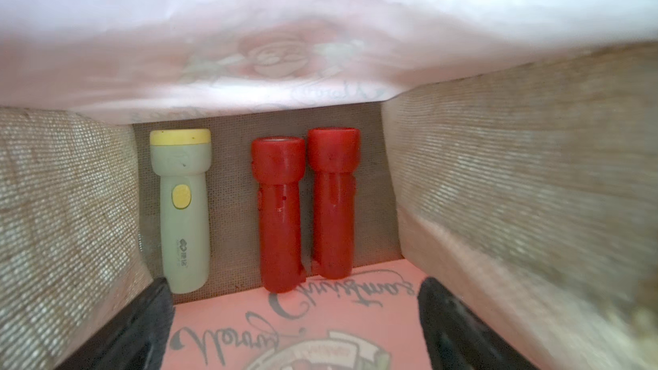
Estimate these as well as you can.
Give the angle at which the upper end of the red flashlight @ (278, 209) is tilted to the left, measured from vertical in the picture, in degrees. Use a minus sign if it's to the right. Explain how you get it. Ends: upper (276, 136); lower (280, 292)
Result: 2
